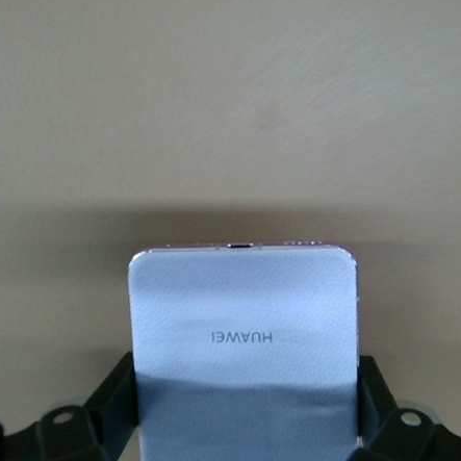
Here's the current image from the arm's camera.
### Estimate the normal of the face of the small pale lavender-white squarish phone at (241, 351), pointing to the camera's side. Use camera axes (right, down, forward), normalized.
x=-0.13, y=0.09, z=-0.99

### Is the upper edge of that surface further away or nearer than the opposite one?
Nearer.

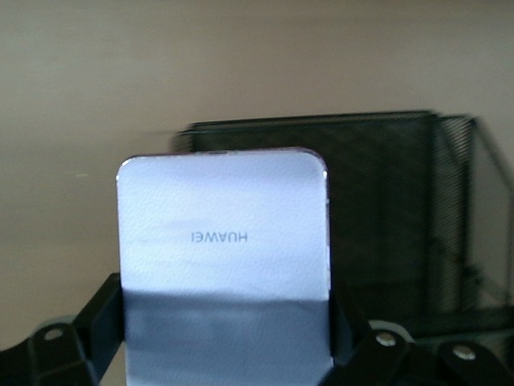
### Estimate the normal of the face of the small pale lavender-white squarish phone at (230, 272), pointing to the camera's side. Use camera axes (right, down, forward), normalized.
x=-0.08, y=0.07, z=-0.99

